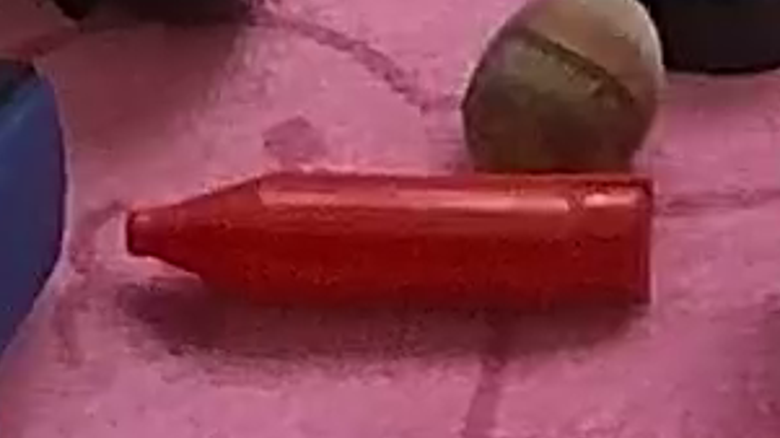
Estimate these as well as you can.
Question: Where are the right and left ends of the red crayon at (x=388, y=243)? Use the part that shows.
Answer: (x=652, y=240) and (x=125, y=238)

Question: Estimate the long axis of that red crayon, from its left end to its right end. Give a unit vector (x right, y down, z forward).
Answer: (1.00, 0.00, 0.03)

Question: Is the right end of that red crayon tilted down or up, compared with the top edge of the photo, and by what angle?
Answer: 0°

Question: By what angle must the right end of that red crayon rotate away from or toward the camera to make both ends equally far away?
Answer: turn it 2° toward the camera

